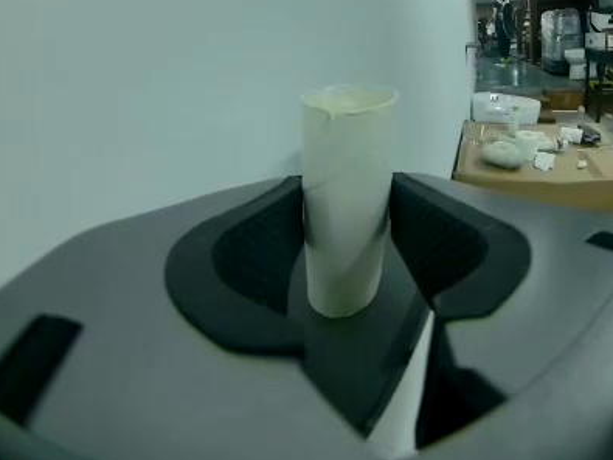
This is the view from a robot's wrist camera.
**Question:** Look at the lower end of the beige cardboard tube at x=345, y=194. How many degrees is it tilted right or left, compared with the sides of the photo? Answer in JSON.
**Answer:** {"direction": "left", "degrees": 2}

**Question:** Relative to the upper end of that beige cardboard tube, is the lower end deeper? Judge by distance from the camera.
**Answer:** yes

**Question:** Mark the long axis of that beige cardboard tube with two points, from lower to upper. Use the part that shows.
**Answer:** x=340, y=318 and x=349, y=84

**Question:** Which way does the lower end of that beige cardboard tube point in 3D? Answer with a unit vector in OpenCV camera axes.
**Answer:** [0.04, 0.71, 0.70]

